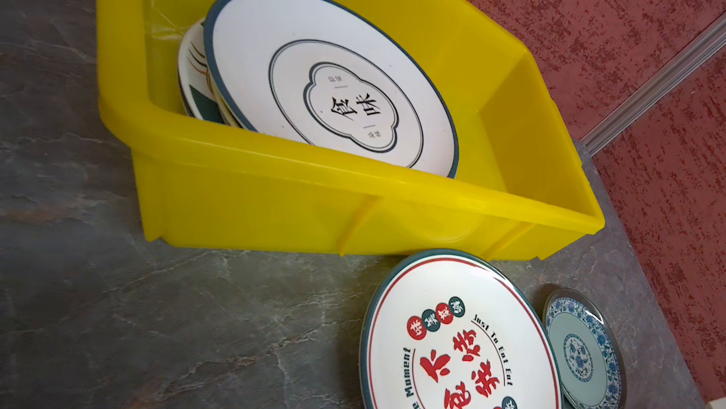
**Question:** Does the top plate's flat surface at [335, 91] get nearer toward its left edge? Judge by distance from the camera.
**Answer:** yep

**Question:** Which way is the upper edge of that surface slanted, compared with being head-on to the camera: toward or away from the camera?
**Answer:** away from the camera

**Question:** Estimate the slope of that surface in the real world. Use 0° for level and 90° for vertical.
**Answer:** 4 deg

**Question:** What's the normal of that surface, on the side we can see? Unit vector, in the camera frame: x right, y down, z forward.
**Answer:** x=0.33, y=-0.57, z=-0.75

